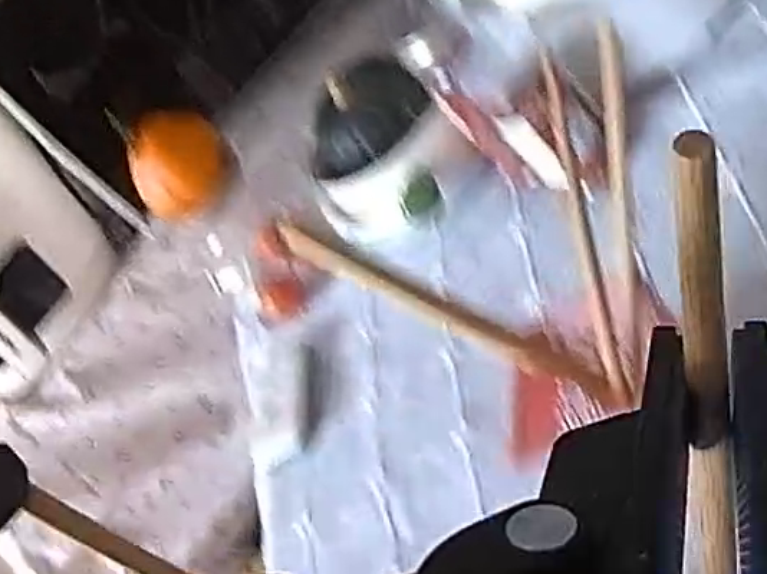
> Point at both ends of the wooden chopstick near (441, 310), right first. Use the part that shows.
(612, 385) and (275, 228)
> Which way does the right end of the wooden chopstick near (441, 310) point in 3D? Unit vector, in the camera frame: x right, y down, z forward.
[0.90, 0.42, -0.09]
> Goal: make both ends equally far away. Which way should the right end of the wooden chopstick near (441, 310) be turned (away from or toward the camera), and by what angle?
Turn it 1 degree away from the camera
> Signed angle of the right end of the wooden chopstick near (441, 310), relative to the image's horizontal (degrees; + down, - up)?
25
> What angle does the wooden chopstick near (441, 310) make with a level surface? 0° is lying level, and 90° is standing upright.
53 degrees
